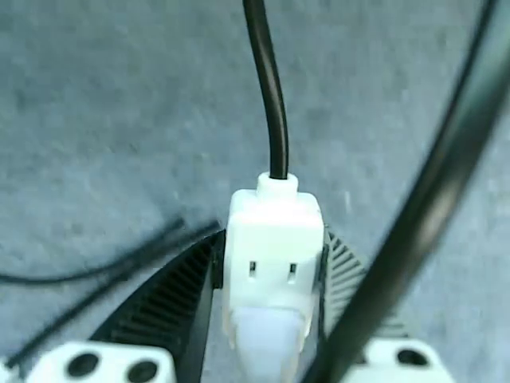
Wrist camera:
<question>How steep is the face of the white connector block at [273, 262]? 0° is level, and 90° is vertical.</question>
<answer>4°</answer>
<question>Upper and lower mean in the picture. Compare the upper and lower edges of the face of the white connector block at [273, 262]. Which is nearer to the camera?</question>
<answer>Upper</answer>
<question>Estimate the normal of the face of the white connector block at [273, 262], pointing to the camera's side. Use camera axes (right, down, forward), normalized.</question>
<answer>x=-0.04, y=0.20, z=-0.98</answer>
